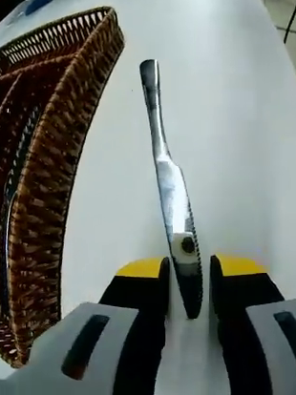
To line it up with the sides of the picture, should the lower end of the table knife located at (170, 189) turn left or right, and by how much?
Turn it 12° left
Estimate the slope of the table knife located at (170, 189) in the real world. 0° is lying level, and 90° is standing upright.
2°
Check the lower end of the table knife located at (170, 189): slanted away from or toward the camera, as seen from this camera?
Toward
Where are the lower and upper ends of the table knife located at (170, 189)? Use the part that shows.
(200, 317) and (144, 60)
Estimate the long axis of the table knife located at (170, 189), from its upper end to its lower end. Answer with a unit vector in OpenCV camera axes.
[0.16, 0.94, -0.30]
